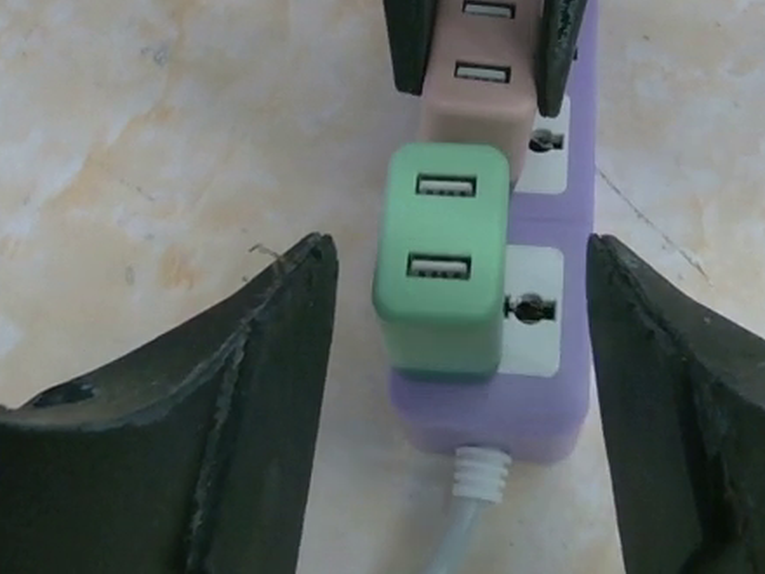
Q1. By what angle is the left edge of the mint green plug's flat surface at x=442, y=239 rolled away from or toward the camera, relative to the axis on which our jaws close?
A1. Away by 1 degree.

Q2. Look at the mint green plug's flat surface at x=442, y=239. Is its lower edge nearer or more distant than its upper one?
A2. Nearer.

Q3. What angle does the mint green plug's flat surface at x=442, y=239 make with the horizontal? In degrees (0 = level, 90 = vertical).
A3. 2 degrees.

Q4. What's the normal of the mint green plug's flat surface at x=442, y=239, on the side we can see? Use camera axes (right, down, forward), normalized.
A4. (-0.10, -0.34, -0.93)

